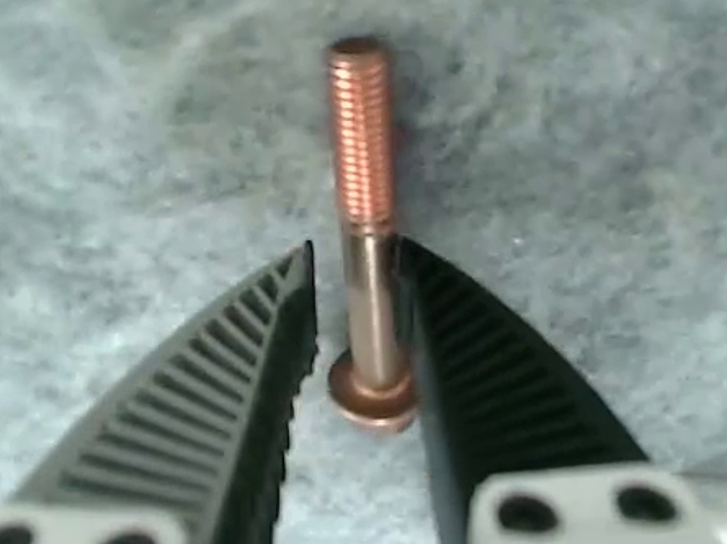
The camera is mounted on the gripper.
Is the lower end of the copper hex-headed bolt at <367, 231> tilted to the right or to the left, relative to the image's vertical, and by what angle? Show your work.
Ends: lower <372, 432>; upper <361, 38>
Result: 2 deg to the right
